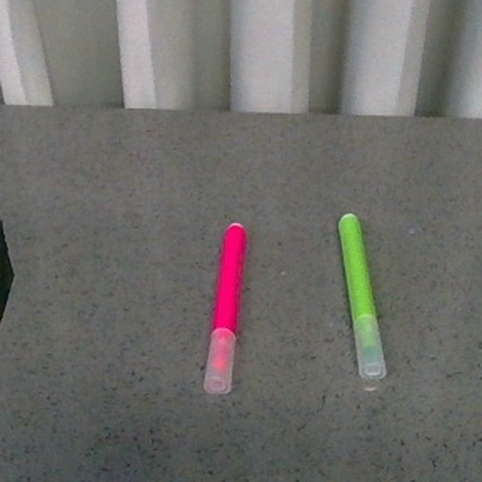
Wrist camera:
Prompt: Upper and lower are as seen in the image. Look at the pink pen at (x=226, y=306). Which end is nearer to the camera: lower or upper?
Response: Lower

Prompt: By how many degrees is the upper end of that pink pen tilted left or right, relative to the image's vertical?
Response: Right by 7°

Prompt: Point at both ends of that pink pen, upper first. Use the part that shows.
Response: (x=236, y=223) and (x=216, y=394)

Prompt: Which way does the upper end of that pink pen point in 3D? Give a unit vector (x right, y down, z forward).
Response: [0.08, -0.69, 0.72]

